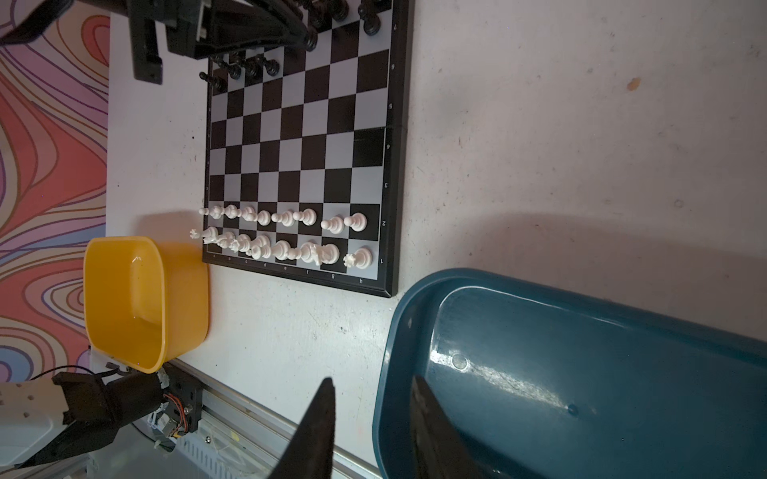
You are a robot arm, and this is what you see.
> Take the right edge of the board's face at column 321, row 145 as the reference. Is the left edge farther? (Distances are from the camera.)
yes
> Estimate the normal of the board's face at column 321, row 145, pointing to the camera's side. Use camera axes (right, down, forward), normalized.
(-0.41, 0.01, -0.91)
